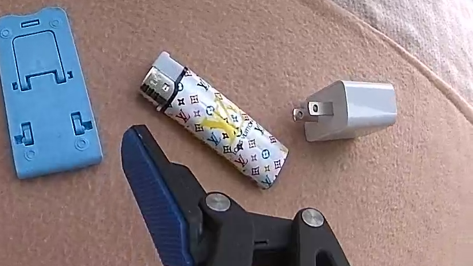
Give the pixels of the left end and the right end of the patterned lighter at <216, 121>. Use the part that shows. <150, 68> and <279, 175>
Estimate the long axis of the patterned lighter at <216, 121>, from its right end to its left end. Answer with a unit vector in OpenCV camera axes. x=-0.75, y=-0.60, z=-0.27
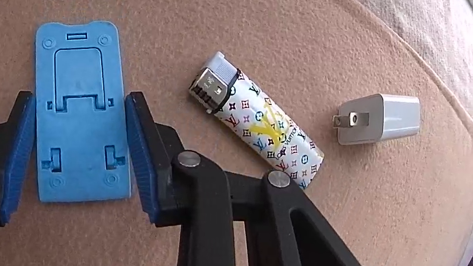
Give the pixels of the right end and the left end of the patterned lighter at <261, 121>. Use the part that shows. <315, 177> and <203, 67>
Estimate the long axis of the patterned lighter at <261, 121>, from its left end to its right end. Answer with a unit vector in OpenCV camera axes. x=0.69, y=0.64, z=0.32
